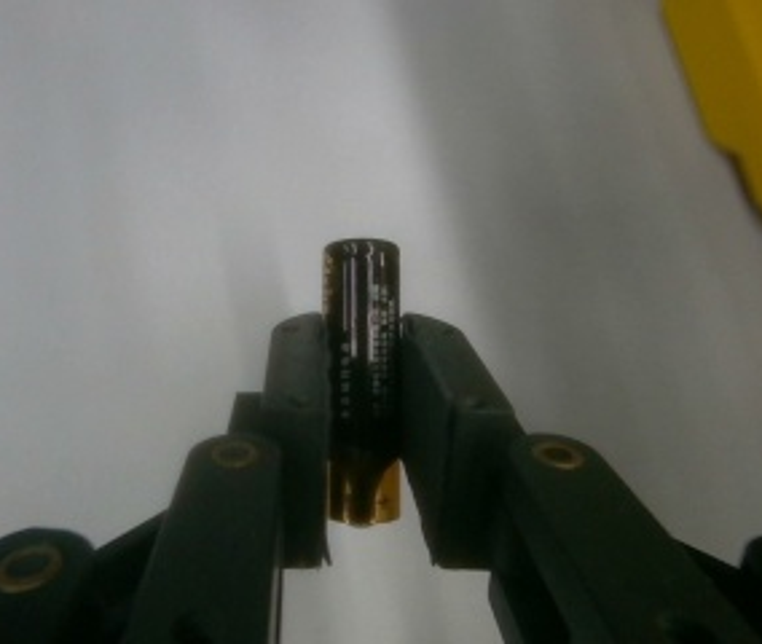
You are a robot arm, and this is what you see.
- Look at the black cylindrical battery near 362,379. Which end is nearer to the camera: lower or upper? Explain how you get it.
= Ends: lower 365,524; upper 359,239
Axis, upper to lower (right, down, forward): (0.02, 1.00, 0.10)
Result: Upper
